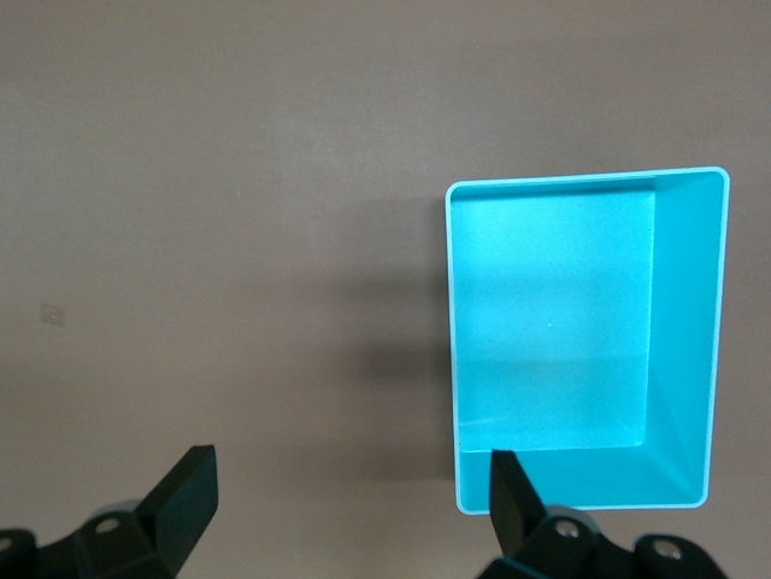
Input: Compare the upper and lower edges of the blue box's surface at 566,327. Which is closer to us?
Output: Upper.
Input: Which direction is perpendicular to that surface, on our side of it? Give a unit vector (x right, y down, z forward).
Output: [-0.05, 0.14, -0.99]
